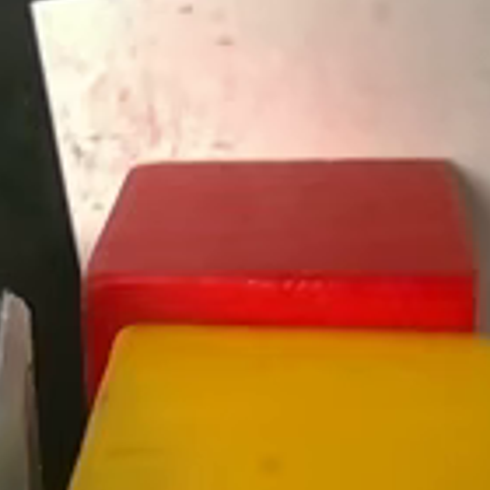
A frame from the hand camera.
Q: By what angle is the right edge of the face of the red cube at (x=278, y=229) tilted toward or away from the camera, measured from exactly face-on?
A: 1 degree toward the camera
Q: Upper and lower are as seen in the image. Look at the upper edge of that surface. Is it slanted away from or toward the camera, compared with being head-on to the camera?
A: away from the camera
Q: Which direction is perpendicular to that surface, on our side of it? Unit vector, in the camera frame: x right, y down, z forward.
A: (-0.02, -0.92, -0.38)
